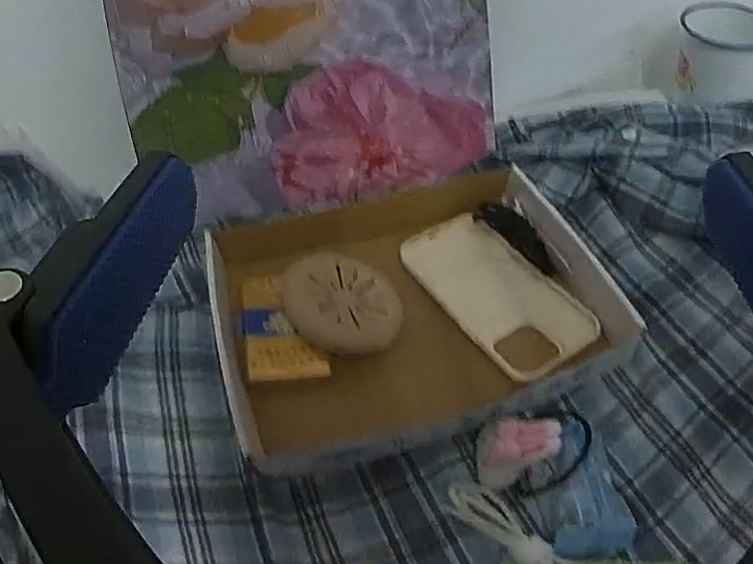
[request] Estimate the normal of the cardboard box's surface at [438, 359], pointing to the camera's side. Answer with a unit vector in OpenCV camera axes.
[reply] [-0.06, -0.62, -0.78]
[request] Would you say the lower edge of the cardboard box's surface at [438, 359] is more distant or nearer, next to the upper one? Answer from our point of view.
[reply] nearer
